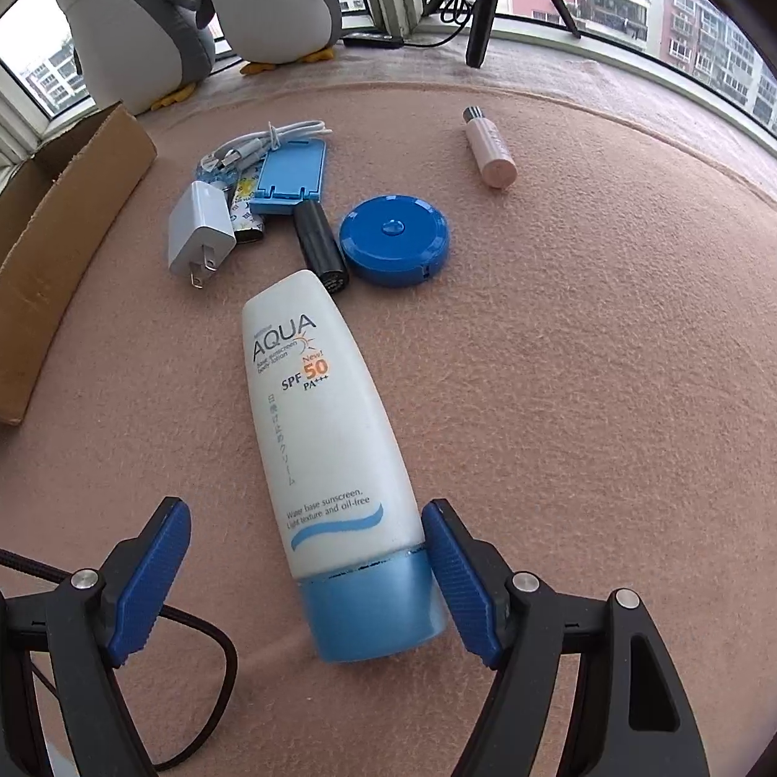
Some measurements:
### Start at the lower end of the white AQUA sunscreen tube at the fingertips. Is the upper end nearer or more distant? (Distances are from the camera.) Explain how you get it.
Ends: upper column 276, row 278; lower column 385, row 655
Axis, lower to upper (right, down, forward): [-0.34, -0.85, 0.42]
Result: More distant

